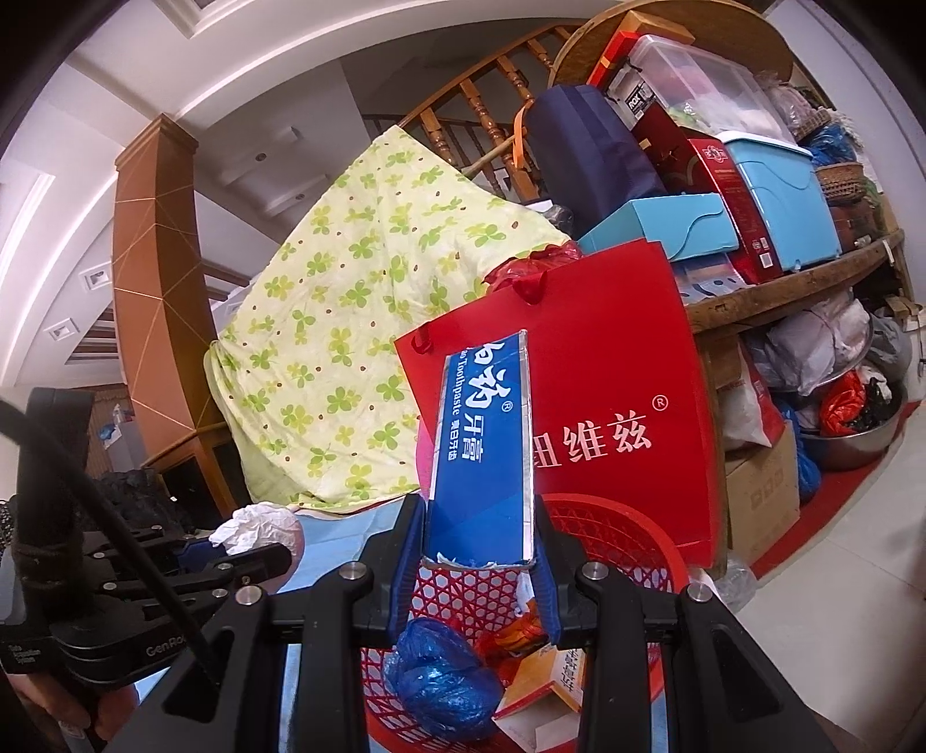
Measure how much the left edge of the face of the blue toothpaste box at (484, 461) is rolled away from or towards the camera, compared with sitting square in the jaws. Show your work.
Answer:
Normal (right, down, forward): [-0.41, -0.56, -0.72]
Line between the fingertips: [1.00, 0.00, -0.02]
Result: away by 23°
